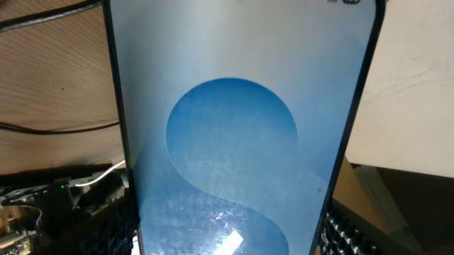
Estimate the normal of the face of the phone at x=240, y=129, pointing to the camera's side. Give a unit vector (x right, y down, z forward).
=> [-0.05, 0.37, -0.93]
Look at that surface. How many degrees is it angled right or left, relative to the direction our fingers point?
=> Left by 2 degrees.
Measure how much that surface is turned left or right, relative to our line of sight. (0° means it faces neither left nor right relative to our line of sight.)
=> 0 degrees.
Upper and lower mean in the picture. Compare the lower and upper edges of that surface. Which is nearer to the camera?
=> The upper edge.
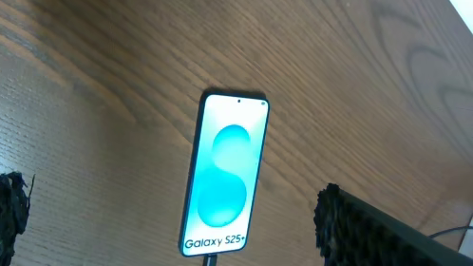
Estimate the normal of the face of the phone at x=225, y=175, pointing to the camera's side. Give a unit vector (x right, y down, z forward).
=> [0.57, 0.22, -0.79]
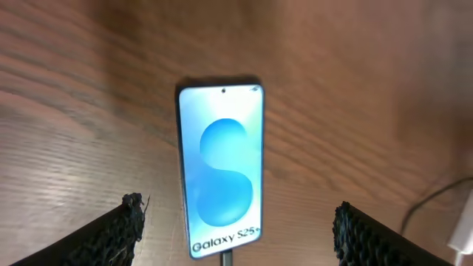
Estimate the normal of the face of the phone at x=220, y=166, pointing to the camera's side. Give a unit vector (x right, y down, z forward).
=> [0.40, 0.23, -0.89]
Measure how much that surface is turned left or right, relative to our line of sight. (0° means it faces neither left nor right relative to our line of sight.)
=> Right by 22 degrees.
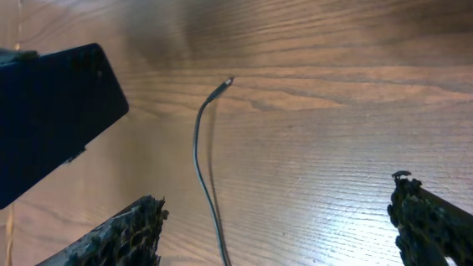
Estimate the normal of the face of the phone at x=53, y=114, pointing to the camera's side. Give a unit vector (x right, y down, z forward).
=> [0.95, -0.16, -0.27]
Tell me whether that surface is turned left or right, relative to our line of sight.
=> Right.
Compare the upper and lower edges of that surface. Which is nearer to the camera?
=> The lower edge.
